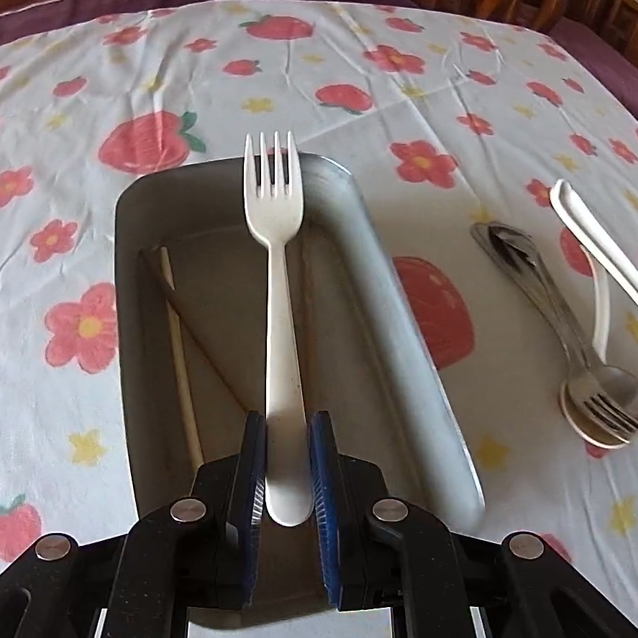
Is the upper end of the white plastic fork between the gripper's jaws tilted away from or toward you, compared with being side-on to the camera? away from me
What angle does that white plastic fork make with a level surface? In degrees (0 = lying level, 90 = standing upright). 6°
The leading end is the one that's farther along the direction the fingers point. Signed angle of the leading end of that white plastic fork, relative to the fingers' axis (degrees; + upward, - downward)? 38
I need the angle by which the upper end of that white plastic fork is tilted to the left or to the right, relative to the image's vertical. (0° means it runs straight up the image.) to the left by 3°
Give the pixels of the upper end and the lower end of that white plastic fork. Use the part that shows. (271, 132) and (292, 526)
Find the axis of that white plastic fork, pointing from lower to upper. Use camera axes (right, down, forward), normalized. [-0.09, -0.81, 0.58]
